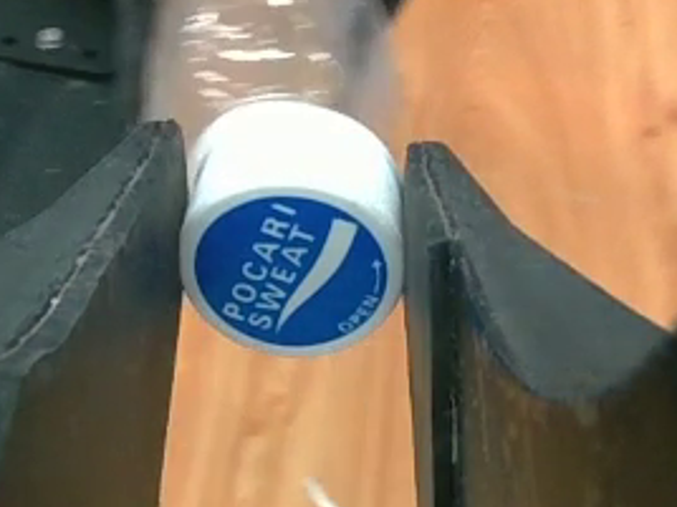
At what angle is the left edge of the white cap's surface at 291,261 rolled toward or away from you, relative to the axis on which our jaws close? Away by 1°.
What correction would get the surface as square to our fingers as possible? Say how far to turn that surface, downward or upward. Turn it down by 26°.
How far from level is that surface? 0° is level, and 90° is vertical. 65°.
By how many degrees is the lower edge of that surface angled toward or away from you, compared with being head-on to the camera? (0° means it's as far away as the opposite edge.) Away by 36°.
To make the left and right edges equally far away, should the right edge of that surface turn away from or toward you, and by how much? Turn it away from me by 4°.
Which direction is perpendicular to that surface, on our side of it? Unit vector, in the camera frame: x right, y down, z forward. [-0.03, 0.59, -0.81]
